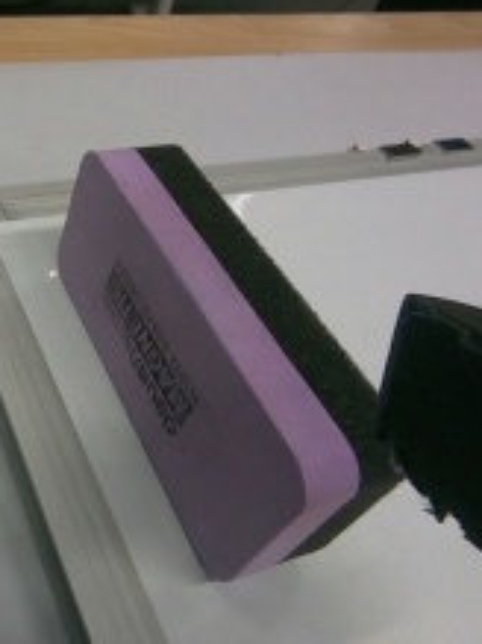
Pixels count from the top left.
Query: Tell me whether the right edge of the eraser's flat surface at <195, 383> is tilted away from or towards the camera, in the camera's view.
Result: Towards.
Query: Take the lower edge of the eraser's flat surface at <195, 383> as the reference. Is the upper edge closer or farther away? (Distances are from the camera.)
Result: Closer.
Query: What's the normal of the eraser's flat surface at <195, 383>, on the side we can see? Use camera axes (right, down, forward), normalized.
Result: x=-0.77, y=0.15, z=-0.62
